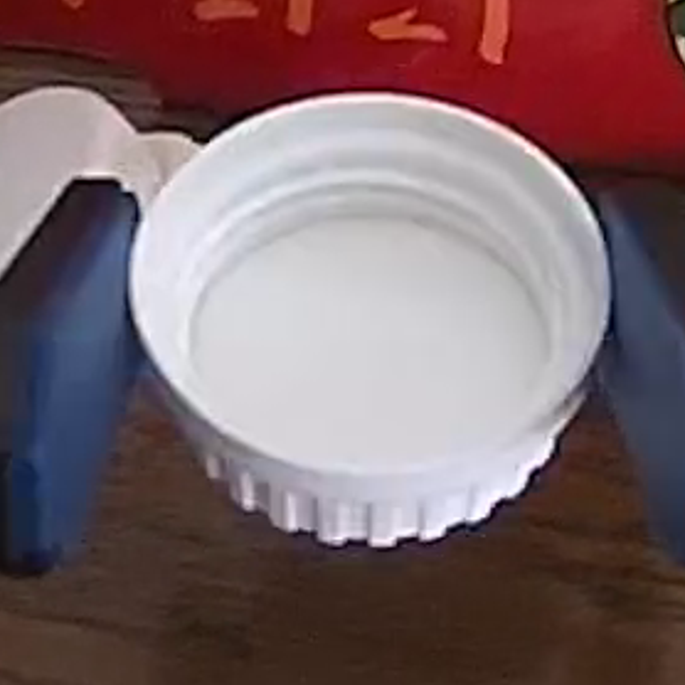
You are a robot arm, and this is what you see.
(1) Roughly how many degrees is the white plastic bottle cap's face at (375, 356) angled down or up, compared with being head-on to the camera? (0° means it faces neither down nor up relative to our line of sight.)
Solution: 41 degrees up.
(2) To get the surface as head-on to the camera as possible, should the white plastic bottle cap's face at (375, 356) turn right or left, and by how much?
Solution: Turn it 1 degree right.
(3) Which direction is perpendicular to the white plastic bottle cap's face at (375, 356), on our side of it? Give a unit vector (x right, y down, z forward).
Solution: [-0.02, -0.66, -0.75]
